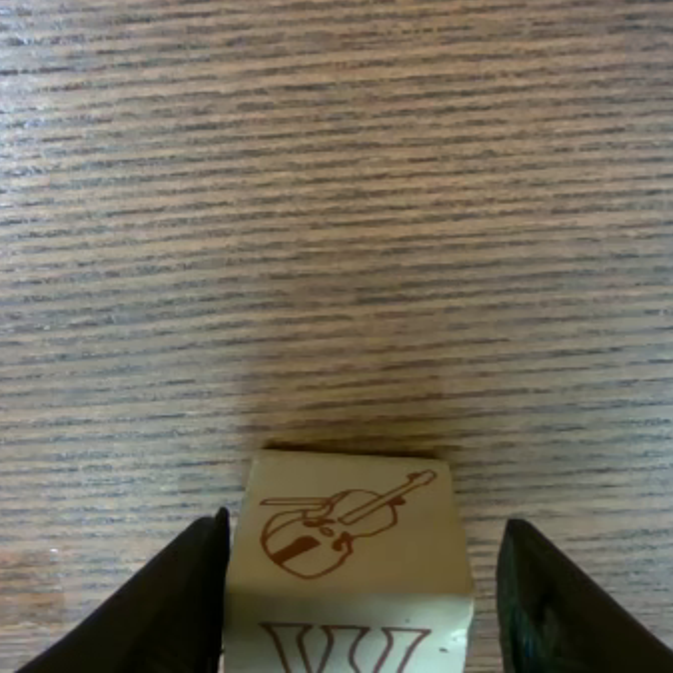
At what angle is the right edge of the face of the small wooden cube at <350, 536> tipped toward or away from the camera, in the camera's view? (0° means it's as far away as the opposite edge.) Away by 3°
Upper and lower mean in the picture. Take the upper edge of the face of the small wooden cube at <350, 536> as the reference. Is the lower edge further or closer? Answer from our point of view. Closer
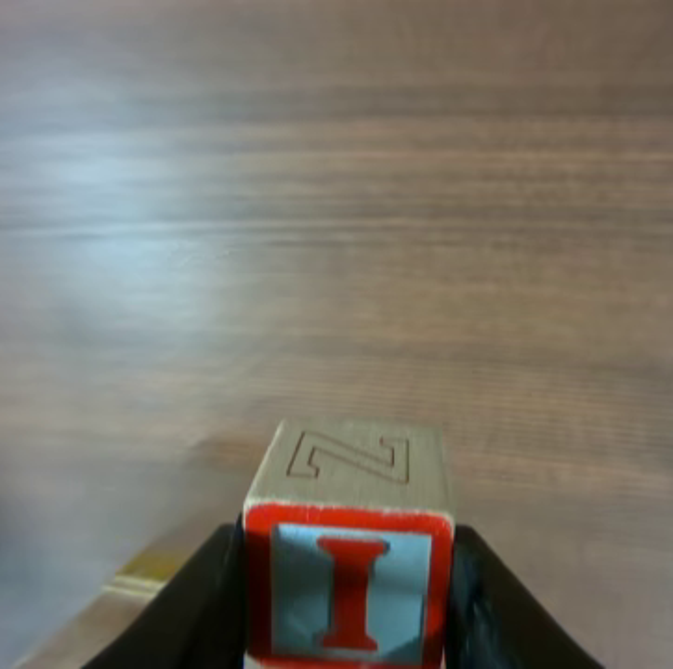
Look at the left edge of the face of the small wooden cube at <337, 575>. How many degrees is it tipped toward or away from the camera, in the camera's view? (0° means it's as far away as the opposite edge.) Away by 7°
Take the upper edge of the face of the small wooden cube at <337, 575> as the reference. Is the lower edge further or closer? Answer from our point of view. Further
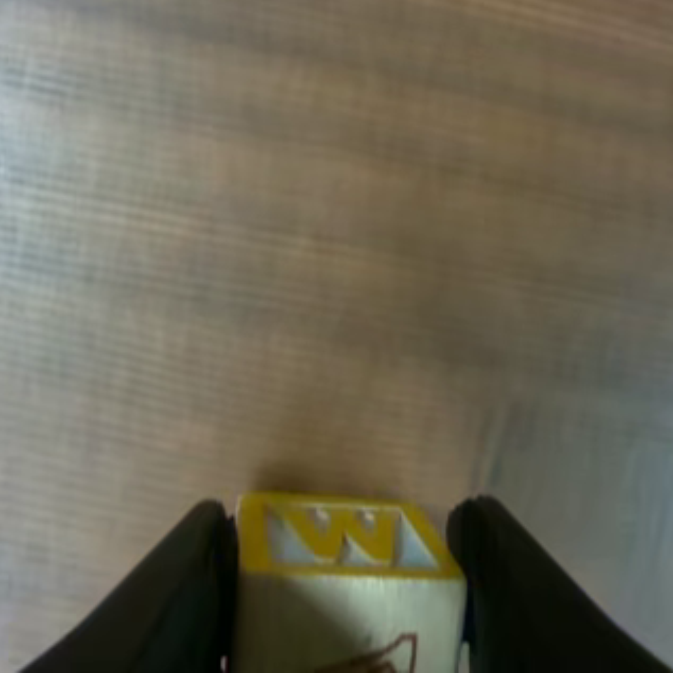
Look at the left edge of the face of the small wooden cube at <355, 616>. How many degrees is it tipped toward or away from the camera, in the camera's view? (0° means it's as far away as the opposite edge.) Toward by 6°
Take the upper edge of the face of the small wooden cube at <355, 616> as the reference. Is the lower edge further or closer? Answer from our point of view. Further
